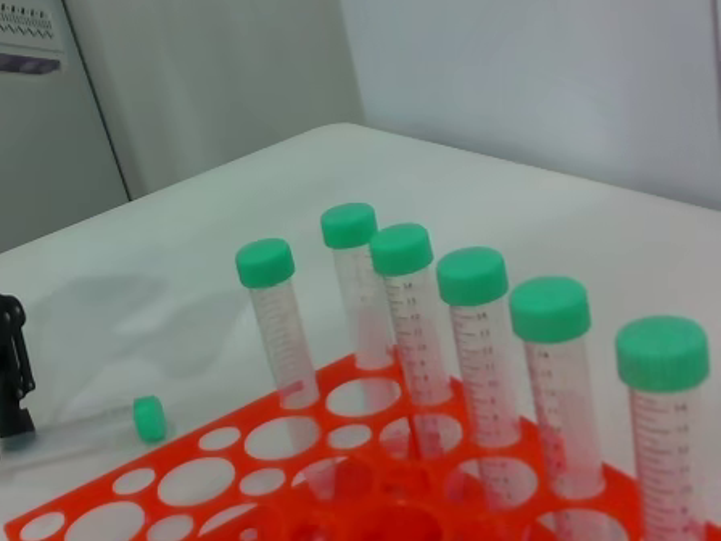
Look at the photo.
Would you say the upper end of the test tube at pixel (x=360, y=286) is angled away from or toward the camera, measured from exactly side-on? Toward
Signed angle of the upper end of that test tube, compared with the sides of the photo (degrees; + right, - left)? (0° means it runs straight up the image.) -13
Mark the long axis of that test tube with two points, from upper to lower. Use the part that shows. (x=341, y=205) and (x=378, y=369)
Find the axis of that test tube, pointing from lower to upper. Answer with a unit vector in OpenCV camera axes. [-0.18, -0.81, -0.56]
